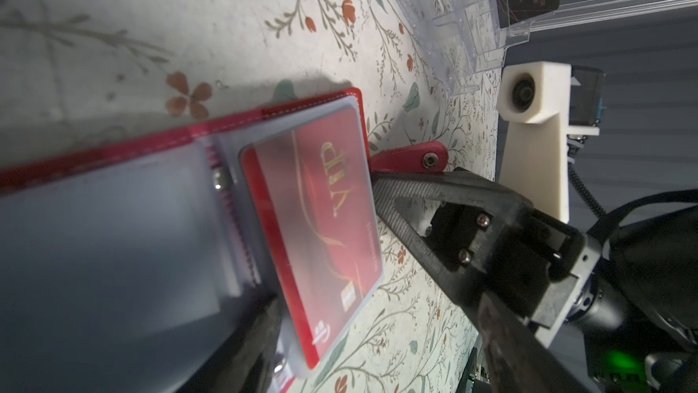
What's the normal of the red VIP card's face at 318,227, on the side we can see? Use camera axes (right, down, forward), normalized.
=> [0.76, 0.12, -0.64]
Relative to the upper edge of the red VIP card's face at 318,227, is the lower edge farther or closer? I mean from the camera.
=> Farther
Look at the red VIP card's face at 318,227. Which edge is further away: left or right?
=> Right
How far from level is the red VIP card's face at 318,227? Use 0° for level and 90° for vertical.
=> 5 degrees
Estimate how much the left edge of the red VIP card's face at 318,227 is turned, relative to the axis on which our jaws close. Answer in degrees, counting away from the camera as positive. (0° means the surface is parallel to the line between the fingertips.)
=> -55
